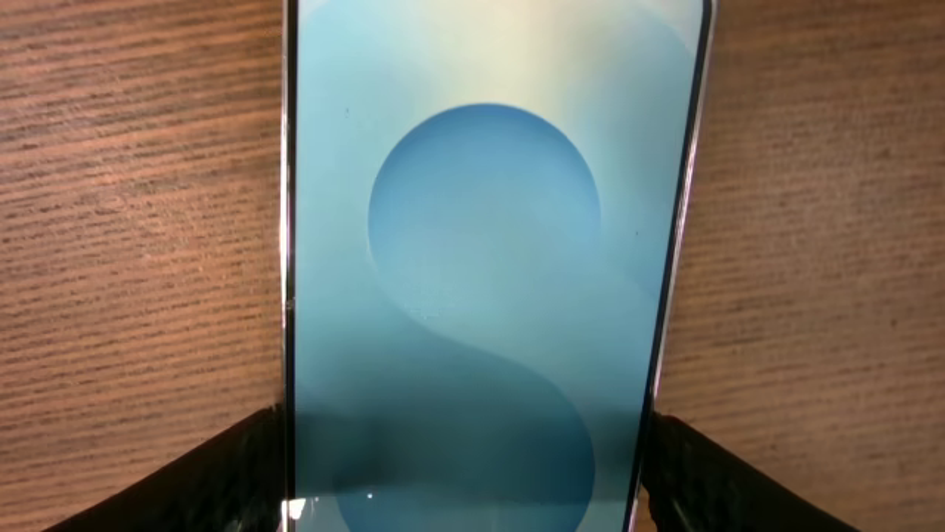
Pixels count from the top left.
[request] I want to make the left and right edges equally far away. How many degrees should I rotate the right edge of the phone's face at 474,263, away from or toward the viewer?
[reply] Turn it toward the viewer by 4 degrees.
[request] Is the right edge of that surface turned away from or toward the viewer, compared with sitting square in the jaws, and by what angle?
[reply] Away from the viewer by 4 degrees.
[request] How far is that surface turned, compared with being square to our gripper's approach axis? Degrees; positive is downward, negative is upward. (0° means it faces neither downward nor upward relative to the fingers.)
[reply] -16
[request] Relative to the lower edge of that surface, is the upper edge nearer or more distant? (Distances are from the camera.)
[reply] Nearer.
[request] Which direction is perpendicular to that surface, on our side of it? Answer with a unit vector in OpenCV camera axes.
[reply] [0.07, 0.17, -0.98]
